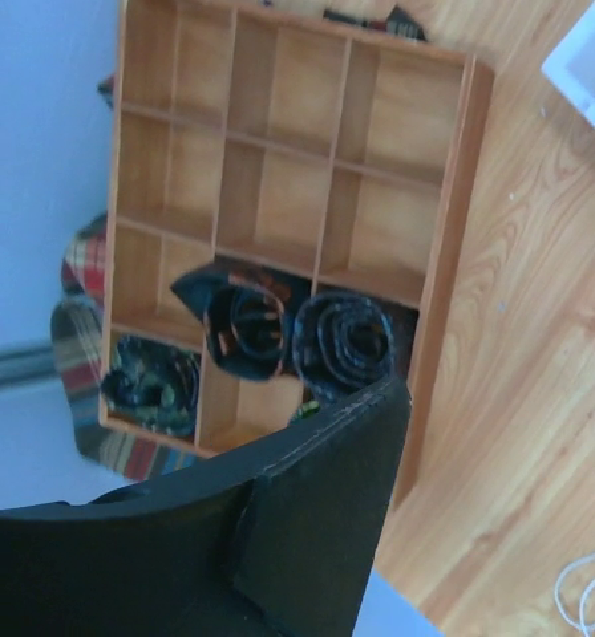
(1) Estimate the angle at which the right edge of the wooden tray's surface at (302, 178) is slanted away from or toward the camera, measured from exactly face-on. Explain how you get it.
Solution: Normal (right, down, forward): x=-0.53, y=0.19, z=-0.82
Result: Toward by 32°
